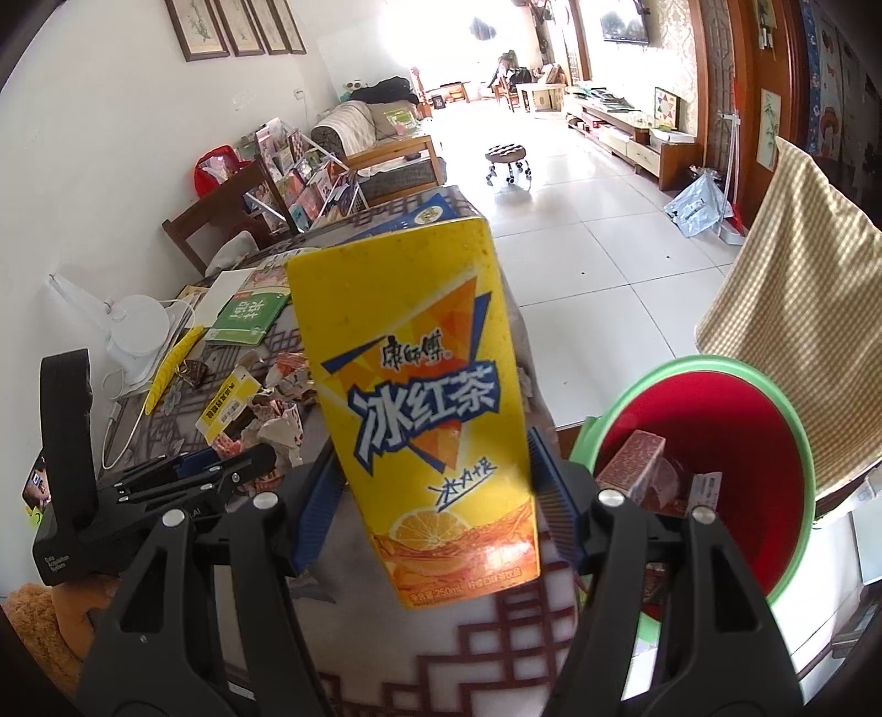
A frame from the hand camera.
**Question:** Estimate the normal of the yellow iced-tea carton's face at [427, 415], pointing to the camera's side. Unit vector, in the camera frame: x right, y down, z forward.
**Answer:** x=0.13, y=0.20, z=-0.97

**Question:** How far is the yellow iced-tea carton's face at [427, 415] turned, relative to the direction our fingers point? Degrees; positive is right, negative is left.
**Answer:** 7

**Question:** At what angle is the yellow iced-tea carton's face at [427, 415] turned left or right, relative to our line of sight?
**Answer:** Right by 6 degrees

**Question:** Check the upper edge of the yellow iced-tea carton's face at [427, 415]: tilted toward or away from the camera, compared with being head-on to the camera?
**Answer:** Toward the camera

